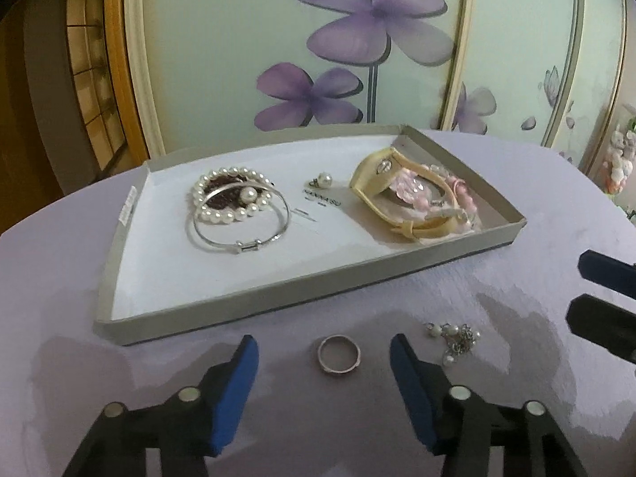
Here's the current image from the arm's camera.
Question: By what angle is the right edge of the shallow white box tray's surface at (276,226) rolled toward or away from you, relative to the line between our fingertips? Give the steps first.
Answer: Normal (right, down, forward): (0.03, -0.72, -0.69)
Line between the fingertips: (1.00, 0.01, -0.01)
Result: away from me by 2 deg

